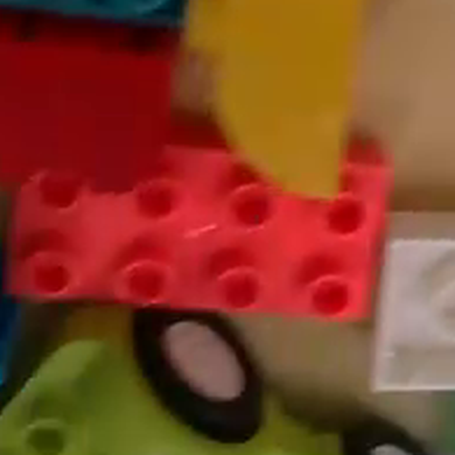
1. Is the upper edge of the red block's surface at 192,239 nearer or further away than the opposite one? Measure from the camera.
nearer
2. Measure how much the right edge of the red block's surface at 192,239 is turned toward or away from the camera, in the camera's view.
3° toward the camera
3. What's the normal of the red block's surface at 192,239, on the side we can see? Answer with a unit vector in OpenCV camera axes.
[-0.01, 0.46, -0.89]
